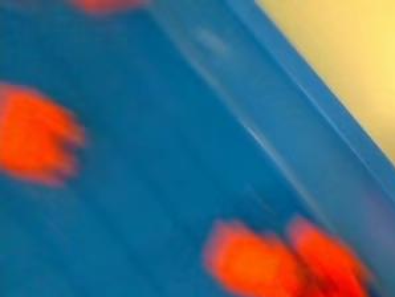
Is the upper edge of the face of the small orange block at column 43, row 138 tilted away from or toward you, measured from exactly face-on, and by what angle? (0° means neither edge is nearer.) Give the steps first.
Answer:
Normal (right, down, forward): x=-0.03, y=-0.49, z=-0.87
Result: 30 deg away from me
